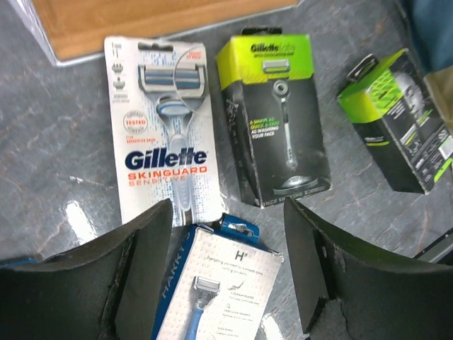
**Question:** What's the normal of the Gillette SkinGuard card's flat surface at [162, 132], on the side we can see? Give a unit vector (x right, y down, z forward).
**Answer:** x=0.34, y=-0.02, z=-0.94

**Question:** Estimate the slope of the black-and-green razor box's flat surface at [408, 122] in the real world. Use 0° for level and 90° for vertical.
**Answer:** 1 degree

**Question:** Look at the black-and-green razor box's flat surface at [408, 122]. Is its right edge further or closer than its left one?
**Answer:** further

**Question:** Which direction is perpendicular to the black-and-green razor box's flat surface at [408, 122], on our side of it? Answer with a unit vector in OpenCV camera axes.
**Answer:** x=0.35, y=0.02, z=-0.94

